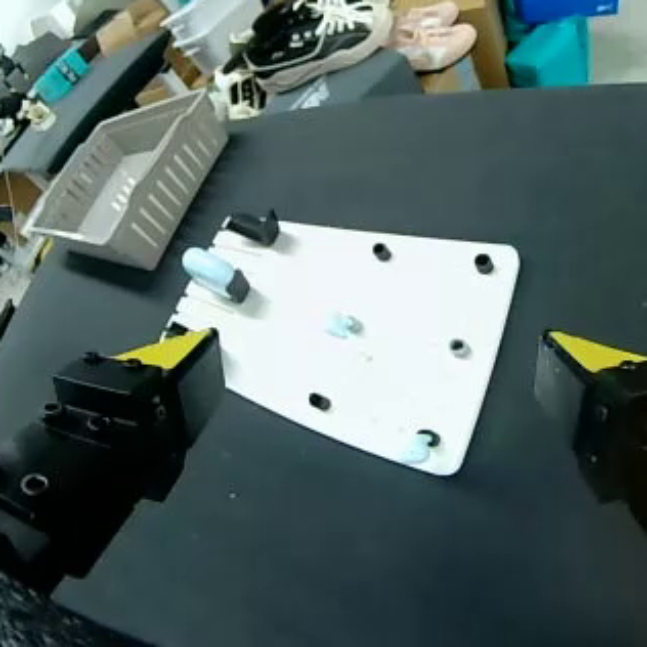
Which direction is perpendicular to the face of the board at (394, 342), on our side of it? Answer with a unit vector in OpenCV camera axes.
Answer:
[-0.49, -0.38, -0.78]
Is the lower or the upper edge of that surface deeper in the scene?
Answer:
Upper.
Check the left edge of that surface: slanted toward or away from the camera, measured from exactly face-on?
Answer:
Away.
